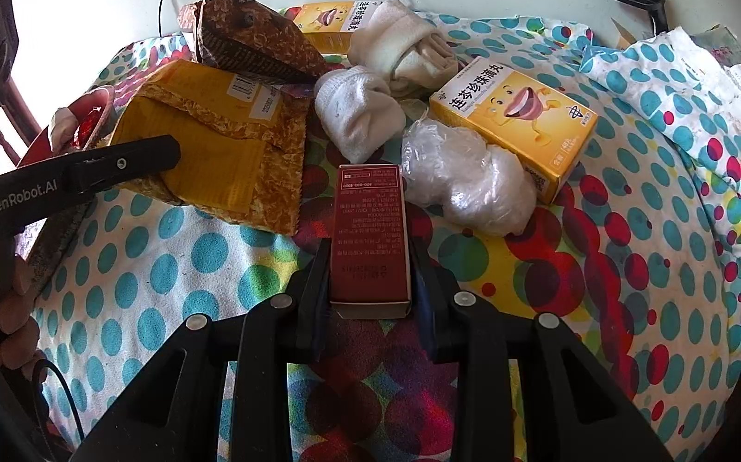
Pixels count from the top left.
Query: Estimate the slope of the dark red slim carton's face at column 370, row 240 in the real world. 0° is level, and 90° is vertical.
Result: 3°
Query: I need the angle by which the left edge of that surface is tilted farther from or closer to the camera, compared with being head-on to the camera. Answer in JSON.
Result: {"direction": "farther", "degrees": 2}
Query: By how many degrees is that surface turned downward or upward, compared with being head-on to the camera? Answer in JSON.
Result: {"direction": "up", "degrees": 25}
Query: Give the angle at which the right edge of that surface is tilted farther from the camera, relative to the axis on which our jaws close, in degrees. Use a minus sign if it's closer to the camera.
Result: -2
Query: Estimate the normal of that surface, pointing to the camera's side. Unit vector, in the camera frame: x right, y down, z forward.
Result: [-0.03, -0.45, -0.89]
